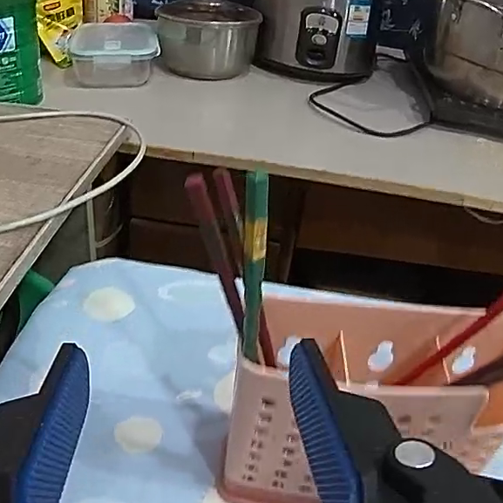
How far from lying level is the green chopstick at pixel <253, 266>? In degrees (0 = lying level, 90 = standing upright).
85°
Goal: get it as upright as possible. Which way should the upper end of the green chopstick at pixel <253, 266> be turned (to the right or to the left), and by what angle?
Turn it 4° to the right
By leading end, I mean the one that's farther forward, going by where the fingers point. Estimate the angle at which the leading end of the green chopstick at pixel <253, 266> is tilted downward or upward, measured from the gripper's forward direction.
70° downward
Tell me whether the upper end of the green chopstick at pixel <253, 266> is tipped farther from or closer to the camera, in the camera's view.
Closer to the camera
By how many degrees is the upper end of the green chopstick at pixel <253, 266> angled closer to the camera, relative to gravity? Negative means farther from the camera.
3
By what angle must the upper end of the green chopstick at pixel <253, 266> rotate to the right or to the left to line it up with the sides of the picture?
Turn it 2° to the left
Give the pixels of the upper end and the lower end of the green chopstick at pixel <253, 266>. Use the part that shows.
<256, 171> and <249, 362>
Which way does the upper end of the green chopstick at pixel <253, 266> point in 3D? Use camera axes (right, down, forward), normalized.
[0.02, -0.77, -0.63]
